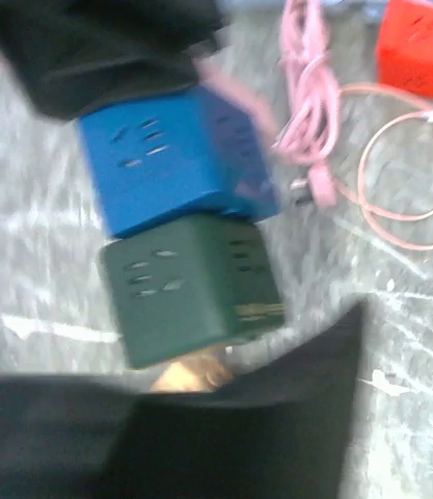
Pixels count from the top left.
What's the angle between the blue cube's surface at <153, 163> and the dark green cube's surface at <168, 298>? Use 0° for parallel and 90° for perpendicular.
4 degrees

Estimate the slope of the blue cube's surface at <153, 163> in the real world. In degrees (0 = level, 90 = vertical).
16 degrees

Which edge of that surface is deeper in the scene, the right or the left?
left

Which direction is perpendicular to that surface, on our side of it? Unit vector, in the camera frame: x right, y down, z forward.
(-0.54, -0.03, -0.84)

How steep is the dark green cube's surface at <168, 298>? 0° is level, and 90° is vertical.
13 degrees

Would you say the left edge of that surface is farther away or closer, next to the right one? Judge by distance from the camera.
farther away

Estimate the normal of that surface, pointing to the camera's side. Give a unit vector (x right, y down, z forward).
(-0.51, -0.09, -0.85)

